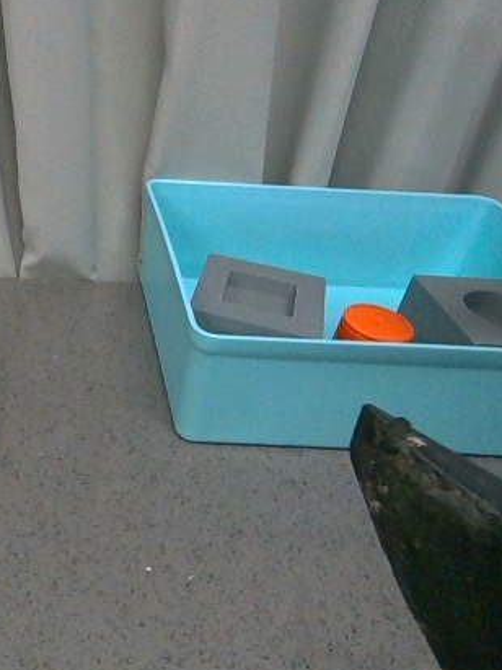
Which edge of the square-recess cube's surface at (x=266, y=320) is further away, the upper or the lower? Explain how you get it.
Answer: Normal (right, down, forward): (0.28, -0.80, -0.53)
Result: upper
